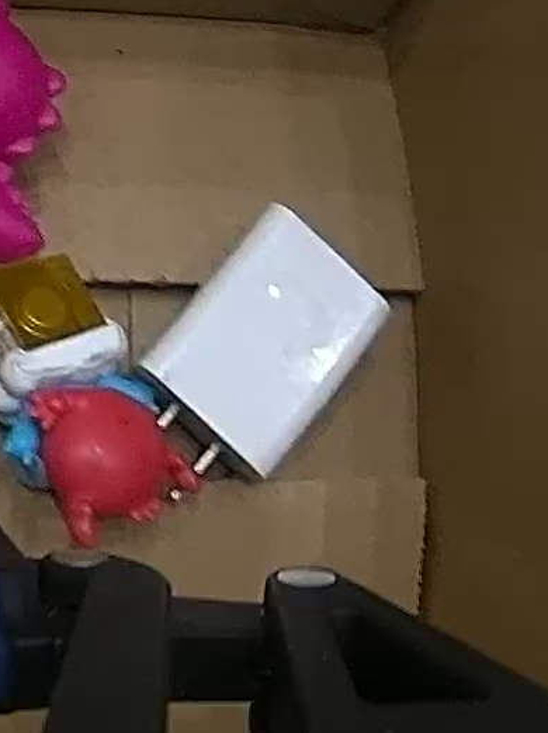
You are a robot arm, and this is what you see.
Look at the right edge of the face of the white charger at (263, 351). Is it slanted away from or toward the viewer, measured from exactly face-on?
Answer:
away from the viewer
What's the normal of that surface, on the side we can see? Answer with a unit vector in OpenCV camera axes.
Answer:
x=0.25, y=-0.07, z=-0.97
